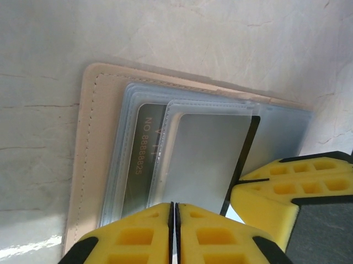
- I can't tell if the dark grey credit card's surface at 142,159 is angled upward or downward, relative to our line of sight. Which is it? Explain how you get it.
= Normal (right, down, forward): [0.48, 0.38, -0.79]
Result: Downward
